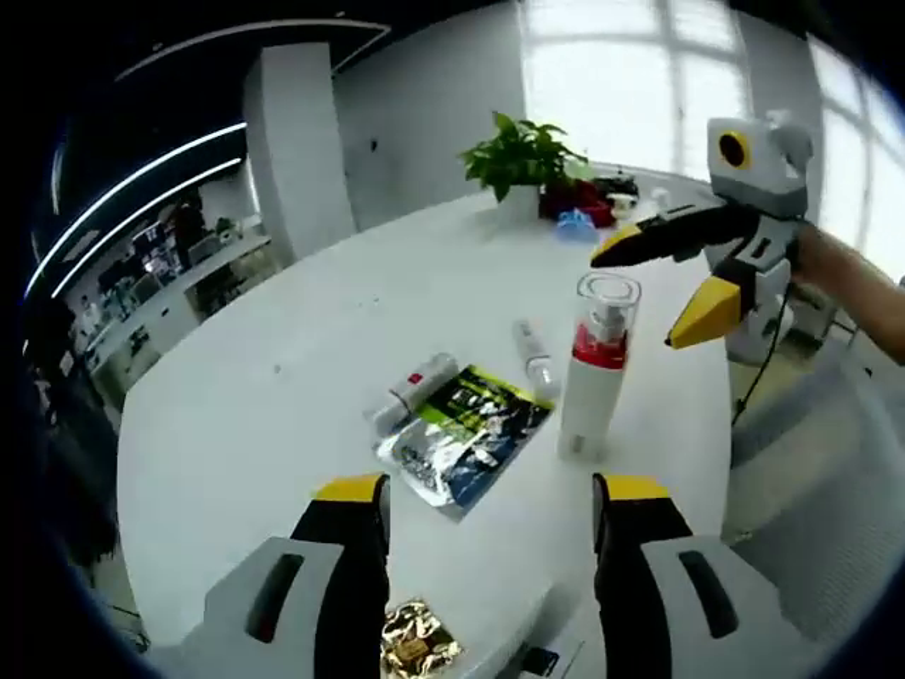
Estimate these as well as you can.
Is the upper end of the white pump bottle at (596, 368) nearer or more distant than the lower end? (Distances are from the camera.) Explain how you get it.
Ends: upper (609, 274); lower (574, 460)
Axis, lower to upper (right, down, forward): x=-0.12, y=-0.85, z=-0.52
Result: Nearer

